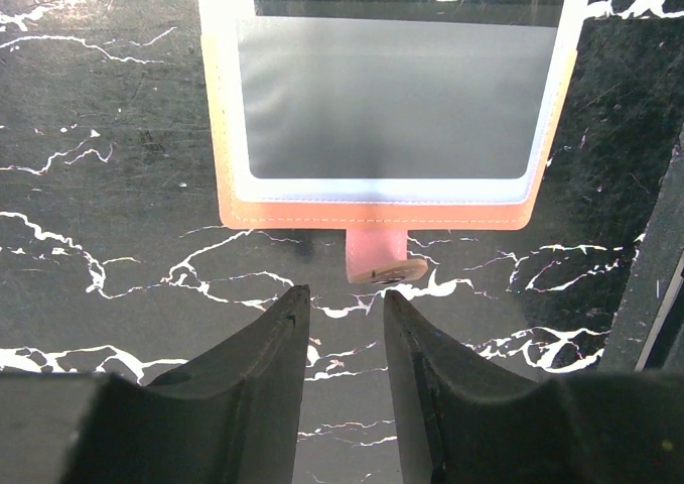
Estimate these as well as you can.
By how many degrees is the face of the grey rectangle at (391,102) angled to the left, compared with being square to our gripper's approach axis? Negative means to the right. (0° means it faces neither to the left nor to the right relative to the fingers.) -2
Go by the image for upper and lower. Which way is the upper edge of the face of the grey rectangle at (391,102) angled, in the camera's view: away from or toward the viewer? Toward.
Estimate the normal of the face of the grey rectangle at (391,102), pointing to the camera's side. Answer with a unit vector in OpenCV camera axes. (0.01, 0.55, -0.83)
